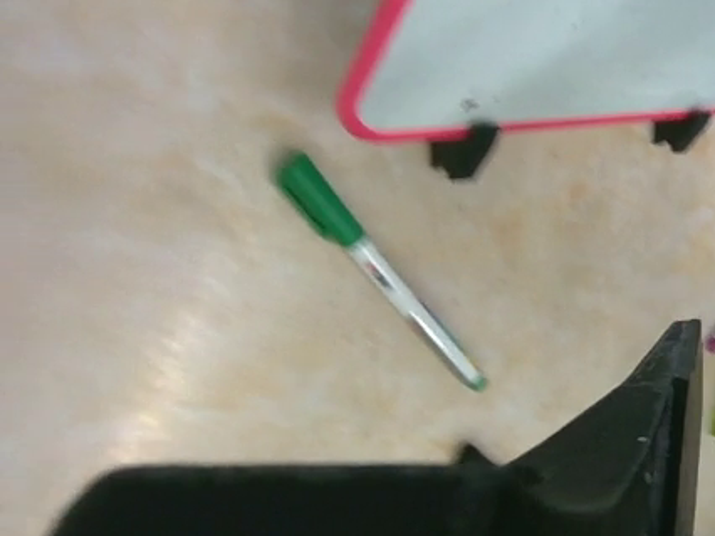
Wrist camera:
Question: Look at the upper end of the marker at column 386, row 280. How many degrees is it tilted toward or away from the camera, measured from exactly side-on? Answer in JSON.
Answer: {"direction": "toward", "degrees": 31}

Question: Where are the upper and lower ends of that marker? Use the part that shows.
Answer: column 281, row 161 and column 482, row 388

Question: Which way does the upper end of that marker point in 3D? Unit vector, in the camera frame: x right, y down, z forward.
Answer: [-0.56, -0.68, -0.47]

